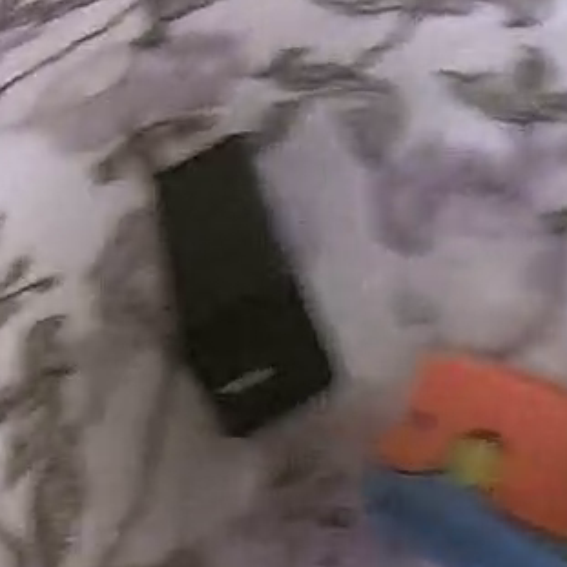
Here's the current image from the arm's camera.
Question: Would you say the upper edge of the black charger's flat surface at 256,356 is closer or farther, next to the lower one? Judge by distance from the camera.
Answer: closer

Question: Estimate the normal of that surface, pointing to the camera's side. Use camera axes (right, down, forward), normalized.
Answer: [0.25, 0.69, -0.68]

